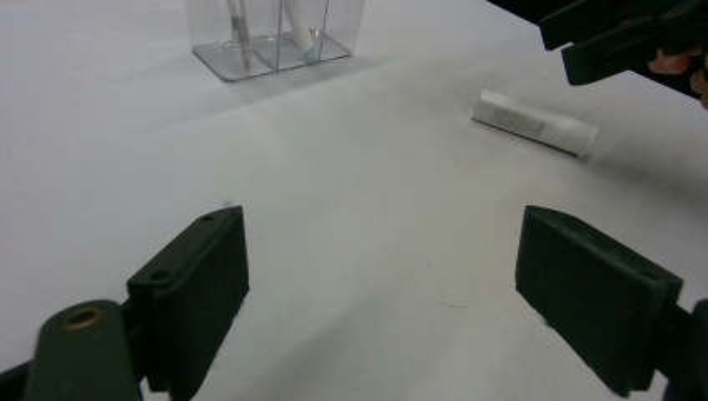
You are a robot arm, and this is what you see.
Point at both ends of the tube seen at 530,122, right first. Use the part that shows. 592,144 and 474,103
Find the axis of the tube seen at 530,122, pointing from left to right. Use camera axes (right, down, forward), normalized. [0.91, 0.38, -0.16]
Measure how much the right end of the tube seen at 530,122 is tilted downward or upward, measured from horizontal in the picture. 19 deg down
